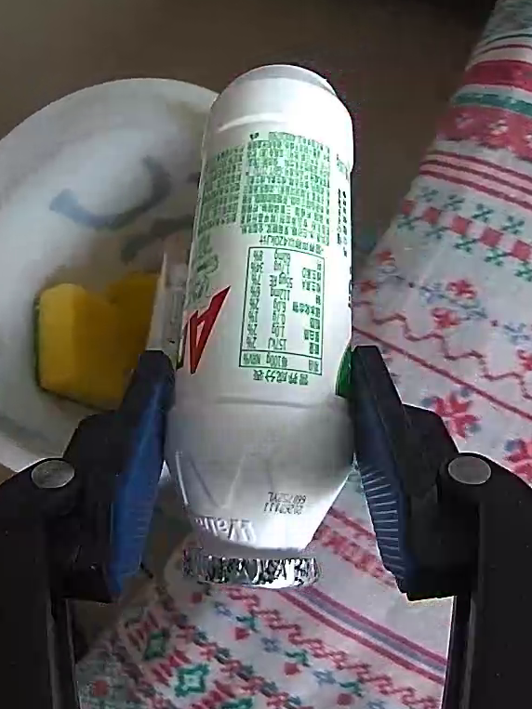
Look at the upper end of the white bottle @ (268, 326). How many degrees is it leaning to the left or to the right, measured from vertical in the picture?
2 degrees right
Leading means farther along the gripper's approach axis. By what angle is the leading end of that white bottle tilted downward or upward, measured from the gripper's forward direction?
54 degrees up
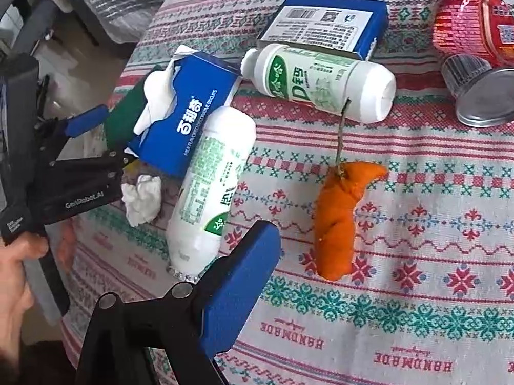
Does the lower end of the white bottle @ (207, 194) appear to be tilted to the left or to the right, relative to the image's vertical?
Left
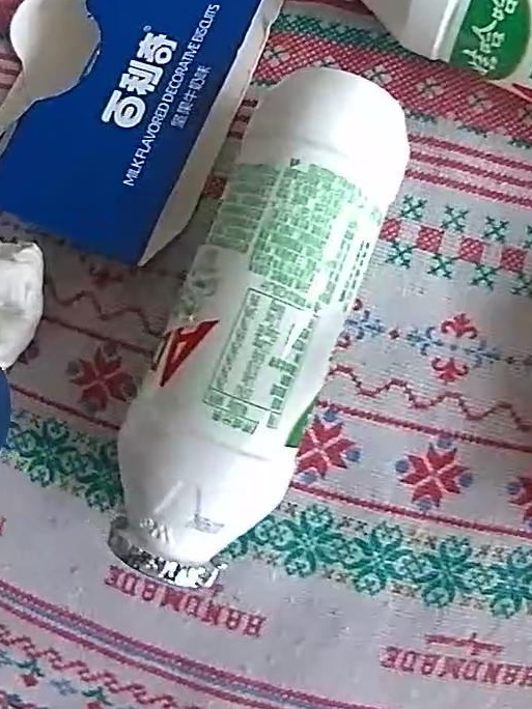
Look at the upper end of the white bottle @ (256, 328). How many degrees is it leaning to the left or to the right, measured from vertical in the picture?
22 degrees right
